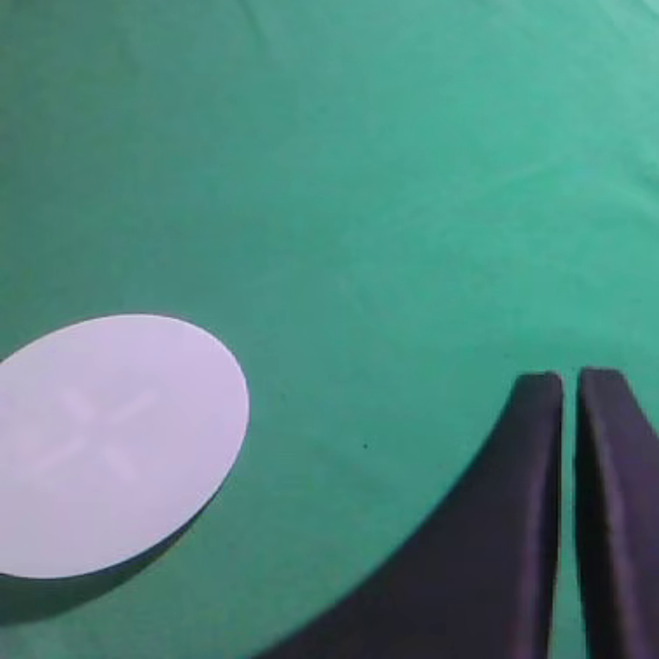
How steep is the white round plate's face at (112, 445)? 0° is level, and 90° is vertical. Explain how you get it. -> Normal (right, down, forward): [-0.17, -0.57, -0.80]
Up: [-0.28, -0.56, -0.78]
Result: 7°.
